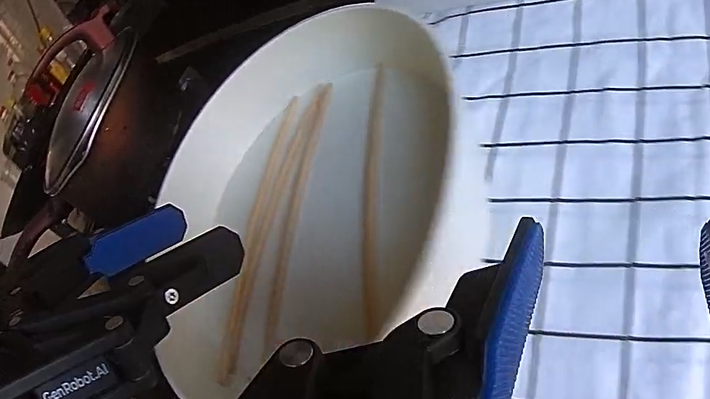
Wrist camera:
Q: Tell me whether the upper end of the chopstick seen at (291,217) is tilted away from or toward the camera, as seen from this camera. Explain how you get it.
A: Ends: upper (328,82); lower (270,354)
Axis, lower to upper (right, down, forward): (0.19, -0.90, 0.39)
Result: Away from the camera
